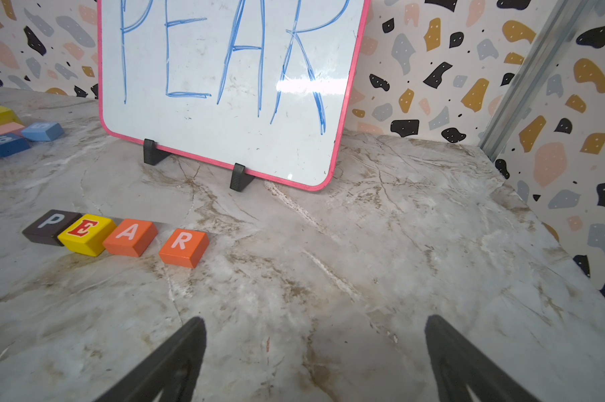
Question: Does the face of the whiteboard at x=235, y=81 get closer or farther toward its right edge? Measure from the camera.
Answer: closer

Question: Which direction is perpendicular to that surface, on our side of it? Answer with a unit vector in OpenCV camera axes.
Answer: x=-0.29, y=0.18, z=-0.94

